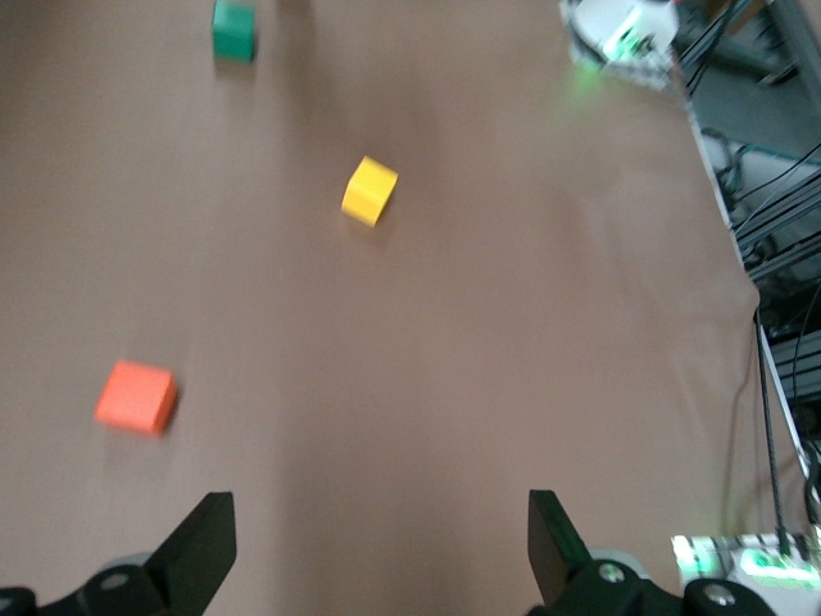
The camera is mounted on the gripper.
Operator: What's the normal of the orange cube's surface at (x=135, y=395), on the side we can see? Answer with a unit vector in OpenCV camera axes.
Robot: [0.27, -0.42, -0.87]
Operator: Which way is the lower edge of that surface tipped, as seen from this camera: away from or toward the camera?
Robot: Toward.
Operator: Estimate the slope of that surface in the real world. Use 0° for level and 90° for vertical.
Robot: 2°.
